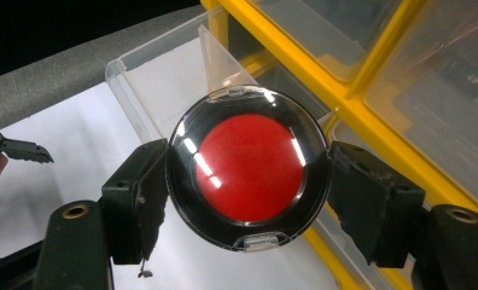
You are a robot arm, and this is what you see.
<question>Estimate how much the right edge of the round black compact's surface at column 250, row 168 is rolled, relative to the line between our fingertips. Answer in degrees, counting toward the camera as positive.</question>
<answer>2</answer>
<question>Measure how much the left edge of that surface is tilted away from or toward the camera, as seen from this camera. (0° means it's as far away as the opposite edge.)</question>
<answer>Toward the camera by 5°</answer>
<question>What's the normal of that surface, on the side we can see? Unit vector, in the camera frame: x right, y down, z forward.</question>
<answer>x=0.04, y=-0.06, z=-1.00</answer>
